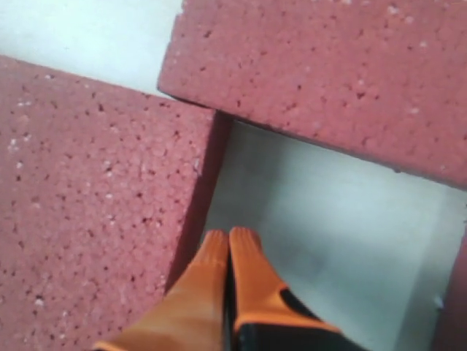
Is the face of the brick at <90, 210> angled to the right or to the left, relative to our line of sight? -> left
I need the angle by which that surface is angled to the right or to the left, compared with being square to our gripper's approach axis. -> left by 8 degrees
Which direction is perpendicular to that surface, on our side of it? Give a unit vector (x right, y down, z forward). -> (-0.10, 0.07, -0.99)
